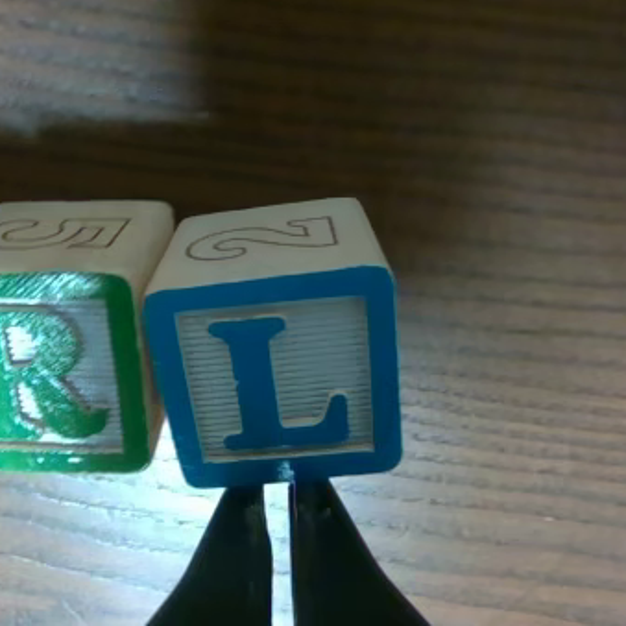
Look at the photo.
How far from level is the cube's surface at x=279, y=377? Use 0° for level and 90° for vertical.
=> 3°
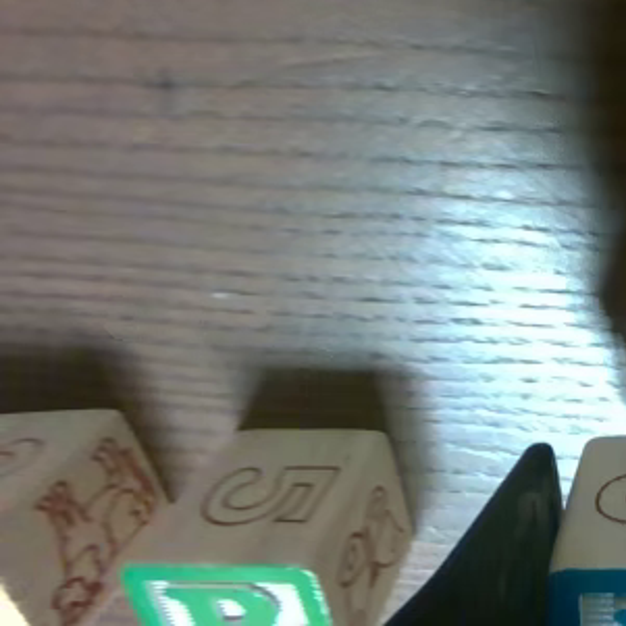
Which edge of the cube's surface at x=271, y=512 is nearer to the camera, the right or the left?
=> the right edge
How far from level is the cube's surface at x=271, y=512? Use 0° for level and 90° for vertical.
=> 89°
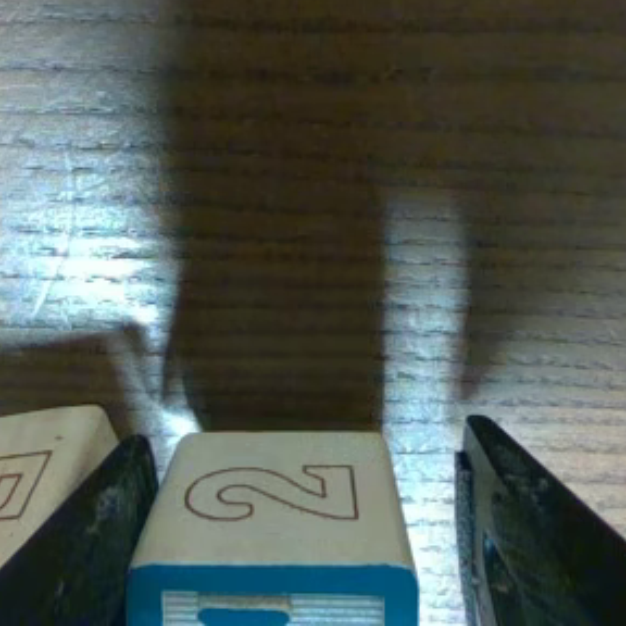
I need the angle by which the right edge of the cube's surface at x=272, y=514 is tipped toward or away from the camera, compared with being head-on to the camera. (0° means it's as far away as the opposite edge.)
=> 4° toward the camera
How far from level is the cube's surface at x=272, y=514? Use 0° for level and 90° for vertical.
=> 81°
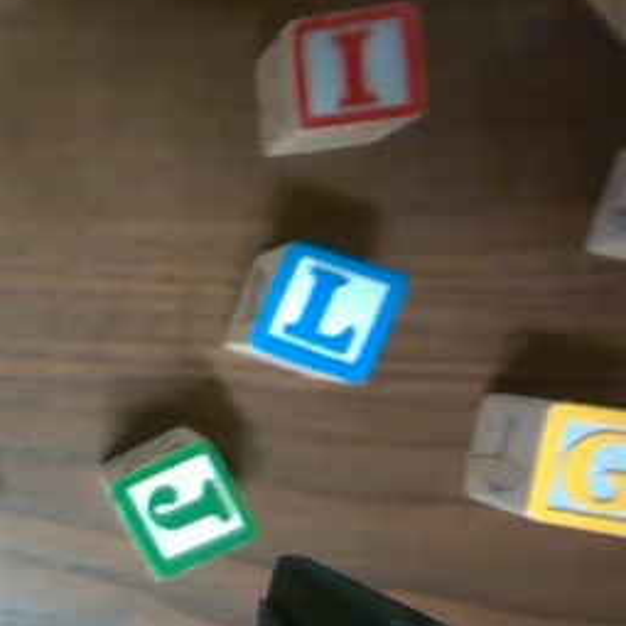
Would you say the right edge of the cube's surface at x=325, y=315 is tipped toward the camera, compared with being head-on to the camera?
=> no
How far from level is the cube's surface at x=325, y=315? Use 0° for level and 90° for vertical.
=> 0°
